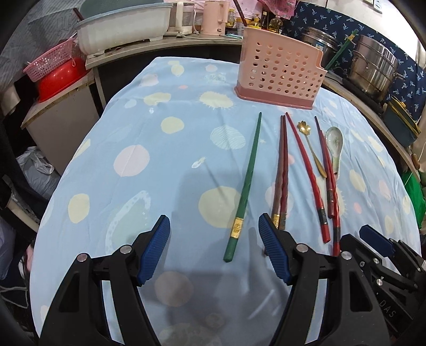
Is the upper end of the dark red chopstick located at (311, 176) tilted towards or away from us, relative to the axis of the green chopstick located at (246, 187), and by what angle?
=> 9° towards us
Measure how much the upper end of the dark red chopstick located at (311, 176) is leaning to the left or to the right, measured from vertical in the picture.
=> 17° to the left
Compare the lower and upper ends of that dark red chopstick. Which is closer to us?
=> The lower end
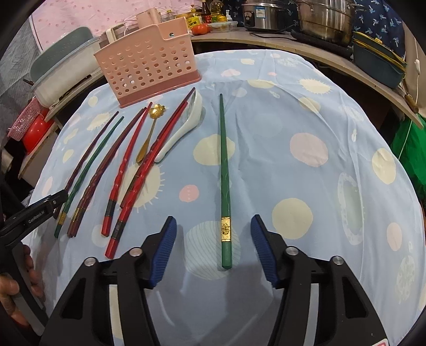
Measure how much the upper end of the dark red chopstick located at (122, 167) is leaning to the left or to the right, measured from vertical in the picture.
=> 19° to the right
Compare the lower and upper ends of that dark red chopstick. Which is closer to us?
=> The lower end
